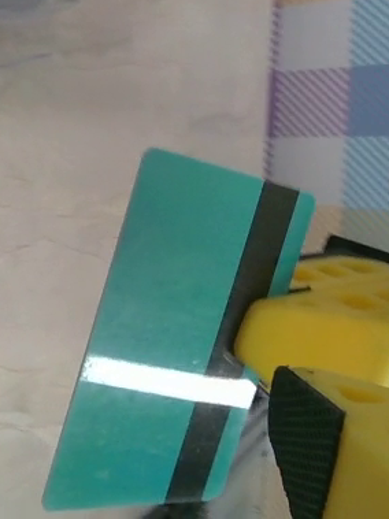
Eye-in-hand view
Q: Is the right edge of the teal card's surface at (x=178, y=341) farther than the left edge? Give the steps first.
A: Normal (right, down, forward): (0.50, 0.27, -0.82)
Result: yes
